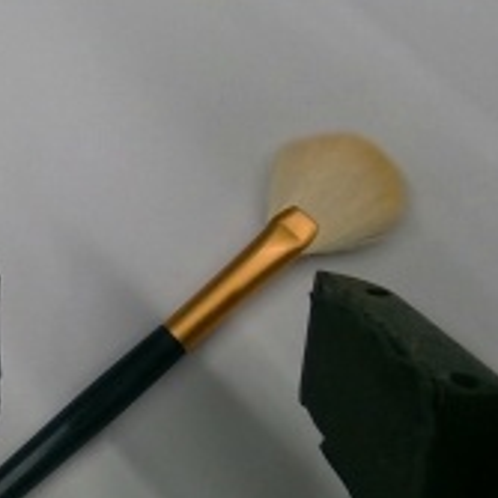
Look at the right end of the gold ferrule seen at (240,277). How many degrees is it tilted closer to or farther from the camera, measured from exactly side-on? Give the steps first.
Ends: right (306,214); left (176,338)
Axis, left to right (right, down, forward): [0.71, -0.69, 0.13]
Result: 6° farther
